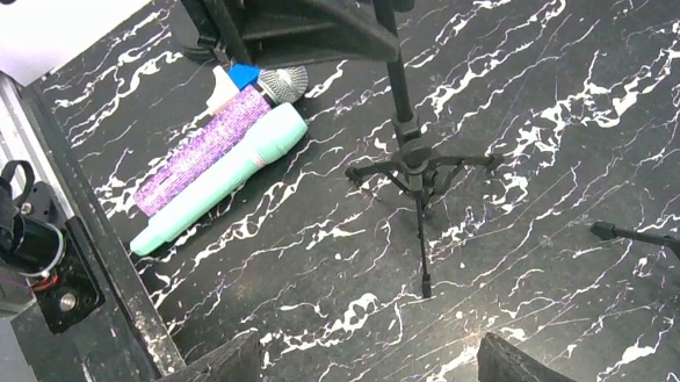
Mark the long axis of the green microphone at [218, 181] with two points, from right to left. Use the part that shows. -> [298, 113] and [134, 252]
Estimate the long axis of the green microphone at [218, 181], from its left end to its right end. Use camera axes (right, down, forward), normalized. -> x=0.78, y=-0.63, z=0.01
